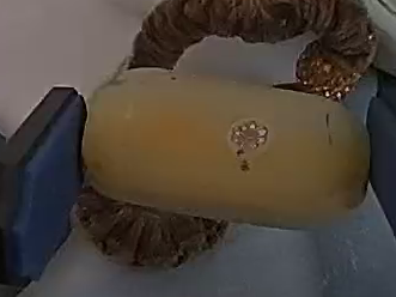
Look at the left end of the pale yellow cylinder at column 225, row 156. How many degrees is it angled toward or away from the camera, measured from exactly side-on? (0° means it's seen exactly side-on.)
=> Away by 6°.
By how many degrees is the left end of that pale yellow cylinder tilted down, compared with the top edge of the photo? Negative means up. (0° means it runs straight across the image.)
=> -8
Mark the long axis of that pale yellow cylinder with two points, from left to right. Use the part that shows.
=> column 83, row 134 and column 368, row 173
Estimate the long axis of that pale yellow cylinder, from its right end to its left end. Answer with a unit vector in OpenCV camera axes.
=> x=-0.98, y=-0.14, z=0.14
